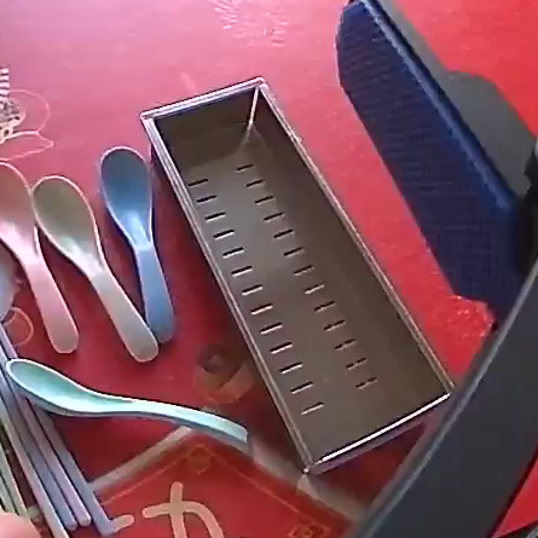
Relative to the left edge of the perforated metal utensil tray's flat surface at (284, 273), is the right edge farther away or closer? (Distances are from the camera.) Farther away.
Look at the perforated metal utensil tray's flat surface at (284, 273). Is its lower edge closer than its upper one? Yes.
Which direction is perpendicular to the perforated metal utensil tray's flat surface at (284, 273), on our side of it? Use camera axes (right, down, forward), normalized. (0.15, -0.45, -0.88)
